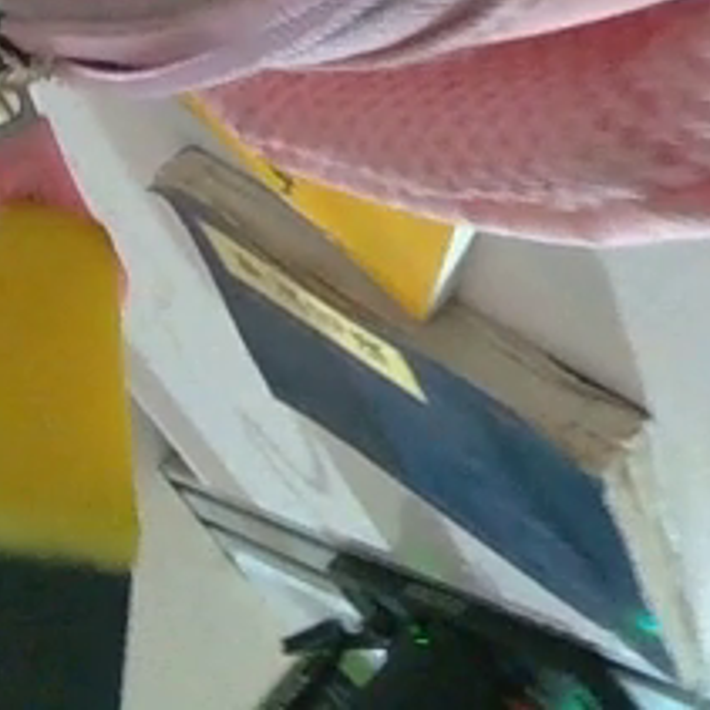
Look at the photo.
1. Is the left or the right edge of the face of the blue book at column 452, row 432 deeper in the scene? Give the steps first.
Normal (right, down, forward): (-0.67, 0.70, -0.26)
Result: the left edge
